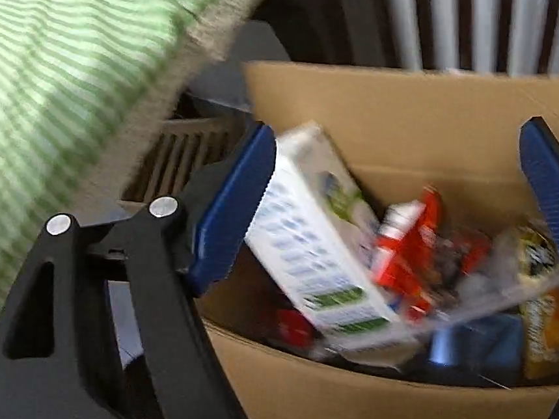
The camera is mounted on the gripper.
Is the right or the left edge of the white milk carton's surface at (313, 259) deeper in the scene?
left
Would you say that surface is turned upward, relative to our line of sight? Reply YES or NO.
NO
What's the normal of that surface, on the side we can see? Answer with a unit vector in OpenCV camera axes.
x=-0.38, y=0.51, z=-0.77
